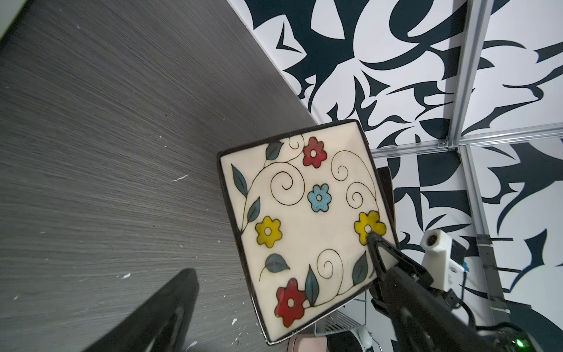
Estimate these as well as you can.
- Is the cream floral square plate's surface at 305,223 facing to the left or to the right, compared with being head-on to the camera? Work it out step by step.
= Normal (right, down, forward): [0.25, -0.13, -0.96]
Result: to the right
